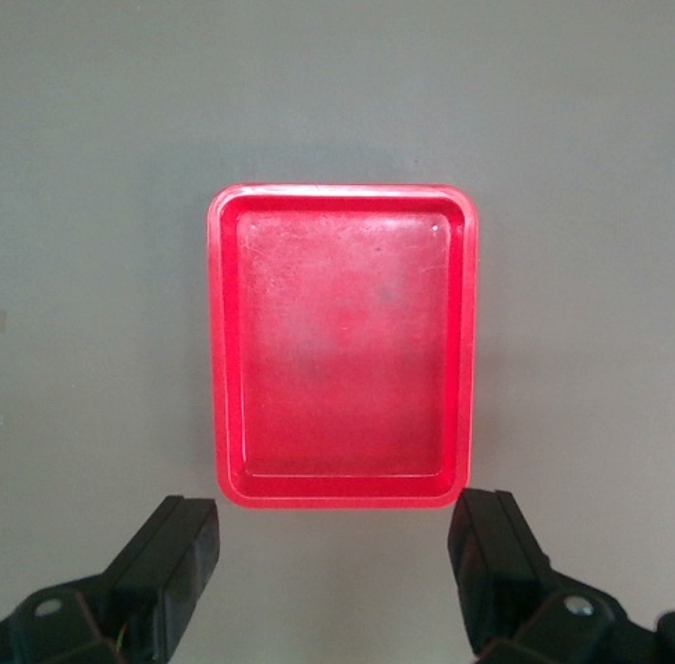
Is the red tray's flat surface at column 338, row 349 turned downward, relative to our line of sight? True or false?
True.
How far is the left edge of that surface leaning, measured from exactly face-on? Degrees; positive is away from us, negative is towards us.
3
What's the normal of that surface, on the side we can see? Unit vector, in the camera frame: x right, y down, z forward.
[-0.05, 0.14, -0.99]
